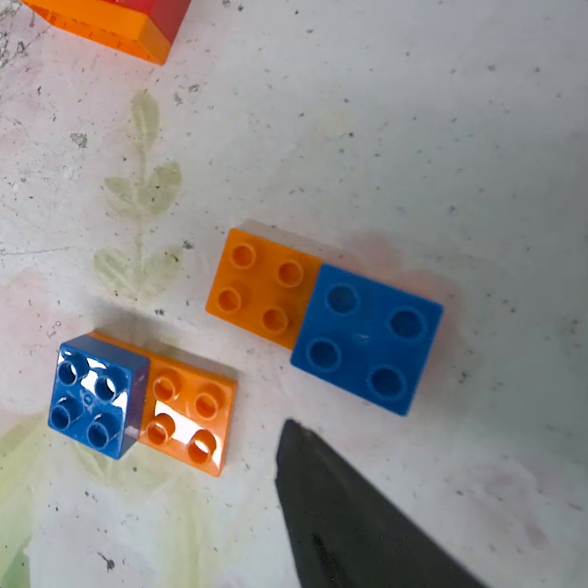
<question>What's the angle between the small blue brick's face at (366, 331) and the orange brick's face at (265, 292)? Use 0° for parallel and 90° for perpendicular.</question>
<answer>1°</answer>
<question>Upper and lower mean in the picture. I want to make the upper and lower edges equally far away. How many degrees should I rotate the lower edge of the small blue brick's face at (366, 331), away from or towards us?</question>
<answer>turn it 9° towards us</answer>
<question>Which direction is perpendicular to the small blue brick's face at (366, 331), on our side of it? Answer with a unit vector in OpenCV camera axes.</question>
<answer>(-0.08, 0.10, -0.99)</answer>
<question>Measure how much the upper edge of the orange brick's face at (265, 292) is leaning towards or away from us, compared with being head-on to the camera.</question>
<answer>6° towards us</answer>
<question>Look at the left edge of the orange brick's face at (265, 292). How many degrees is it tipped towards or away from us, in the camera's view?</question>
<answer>6° away from us</answer>
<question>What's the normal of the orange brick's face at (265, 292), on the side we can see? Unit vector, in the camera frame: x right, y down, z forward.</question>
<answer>(-0.06, 0.10, -0.99)</answer>
